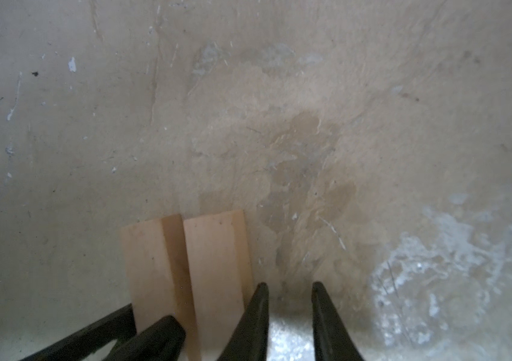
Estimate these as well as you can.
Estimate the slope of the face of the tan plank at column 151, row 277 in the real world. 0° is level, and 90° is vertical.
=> 2°.
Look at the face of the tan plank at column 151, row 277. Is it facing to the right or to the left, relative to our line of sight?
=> Left.
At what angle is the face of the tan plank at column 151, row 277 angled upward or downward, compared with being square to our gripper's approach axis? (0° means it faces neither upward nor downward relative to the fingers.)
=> Up by 27°.
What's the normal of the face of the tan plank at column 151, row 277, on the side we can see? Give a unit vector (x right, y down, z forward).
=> x=-0.33, y=0.00, z=-0.94
